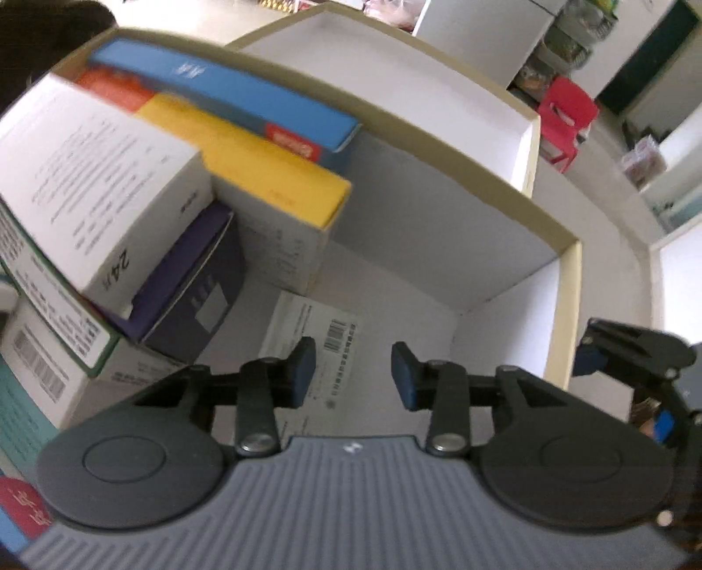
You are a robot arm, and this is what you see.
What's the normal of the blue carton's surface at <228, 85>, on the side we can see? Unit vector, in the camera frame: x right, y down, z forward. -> x=0.24, y=-0.35, z=-0.90
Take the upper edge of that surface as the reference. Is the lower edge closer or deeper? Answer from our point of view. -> Closer.
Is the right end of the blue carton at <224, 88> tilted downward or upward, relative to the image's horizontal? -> Downward.
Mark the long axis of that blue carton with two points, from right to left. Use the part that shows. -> <354, 148> and <94, 47>
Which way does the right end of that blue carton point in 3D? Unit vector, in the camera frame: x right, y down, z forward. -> x=0.87, y=0.49, z=0.04
